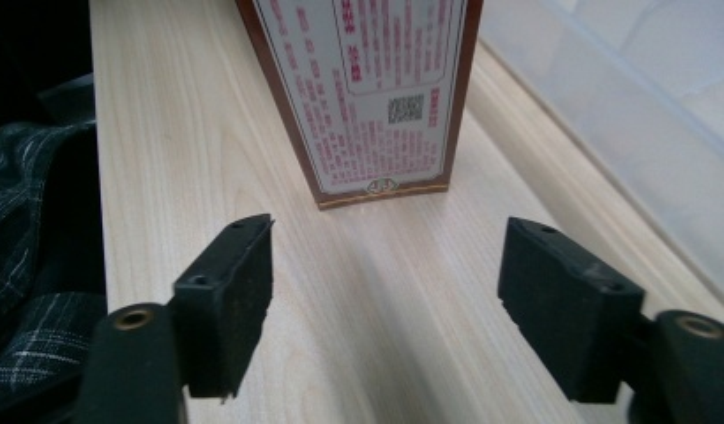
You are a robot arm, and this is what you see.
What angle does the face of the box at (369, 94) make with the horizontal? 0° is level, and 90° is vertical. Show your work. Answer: Normal (right, down, forward): [0.10, 0.84, -0.54]
Up: [-0.10, -0.49, -0.87]
Result: 87°
